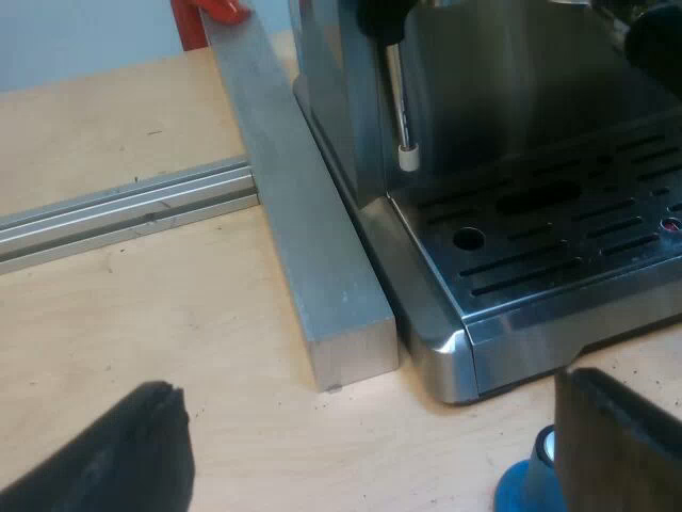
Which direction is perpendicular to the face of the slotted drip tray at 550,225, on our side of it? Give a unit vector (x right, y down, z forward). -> (-0.12, -0.71, -0.69)
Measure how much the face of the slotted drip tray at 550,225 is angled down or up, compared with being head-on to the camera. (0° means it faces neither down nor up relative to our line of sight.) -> 48 degrees up
